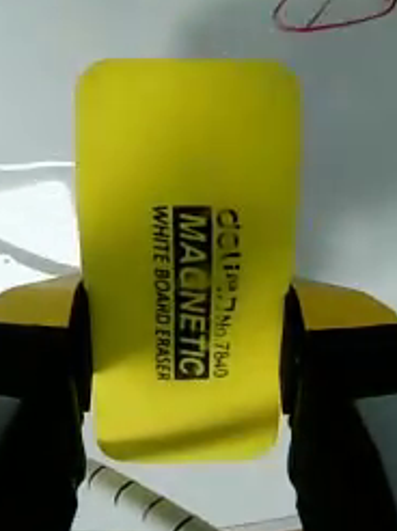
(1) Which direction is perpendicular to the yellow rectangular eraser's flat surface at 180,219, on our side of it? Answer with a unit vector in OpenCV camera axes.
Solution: x=0.05, y=0.37, z=-0.93
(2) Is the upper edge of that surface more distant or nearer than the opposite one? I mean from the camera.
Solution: Nearer
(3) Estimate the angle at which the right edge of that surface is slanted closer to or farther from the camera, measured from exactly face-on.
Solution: 1 degree farther from the camera
